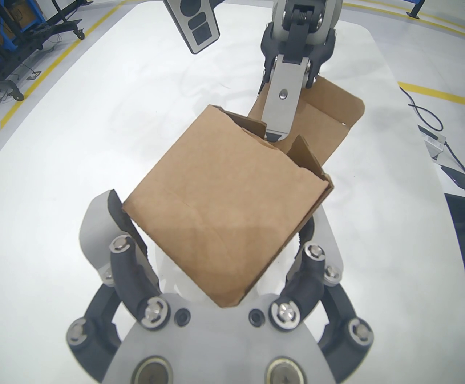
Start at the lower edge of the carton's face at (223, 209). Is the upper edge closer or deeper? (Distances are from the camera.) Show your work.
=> Normal (right, down, forward): [0.00, -0.24, -0.97]
Result: Deeper
